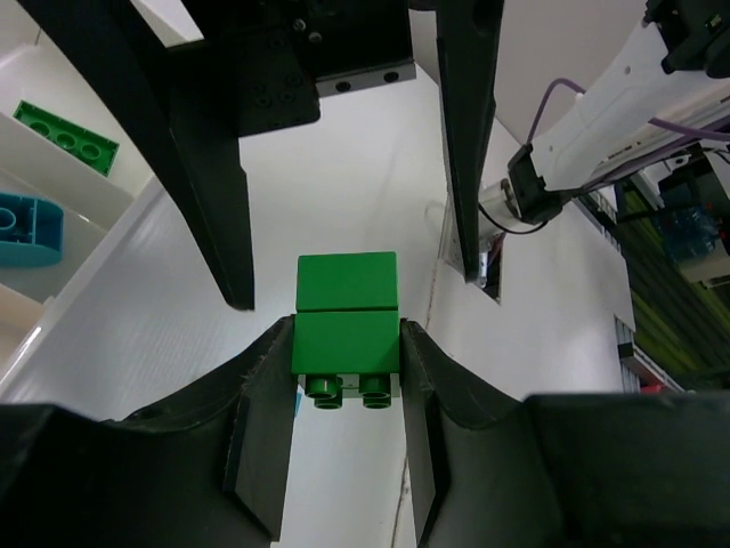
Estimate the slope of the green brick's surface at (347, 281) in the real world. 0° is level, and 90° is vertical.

46 deg

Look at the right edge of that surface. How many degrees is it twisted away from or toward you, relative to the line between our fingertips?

toward by 5 deg

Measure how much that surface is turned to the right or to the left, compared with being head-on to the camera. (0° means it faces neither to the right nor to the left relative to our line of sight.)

left by 9 deg

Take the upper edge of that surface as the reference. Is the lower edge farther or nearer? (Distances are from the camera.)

nearer

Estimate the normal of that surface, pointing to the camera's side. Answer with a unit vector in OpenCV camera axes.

x=-0.10, y=-0.45, z=-0.89

